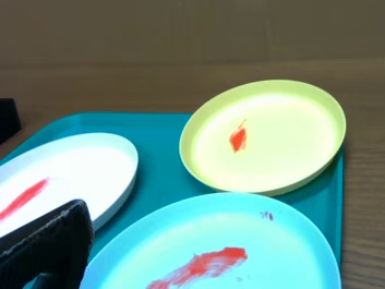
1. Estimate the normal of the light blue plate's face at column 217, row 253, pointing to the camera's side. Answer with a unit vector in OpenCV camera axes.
x=-0.19, y=-0.85, z=-0.50
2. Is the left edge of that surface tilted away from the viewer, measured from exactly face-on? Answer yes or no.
Yes
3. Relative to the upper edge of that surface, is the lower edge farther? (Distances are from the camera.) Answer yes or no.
No
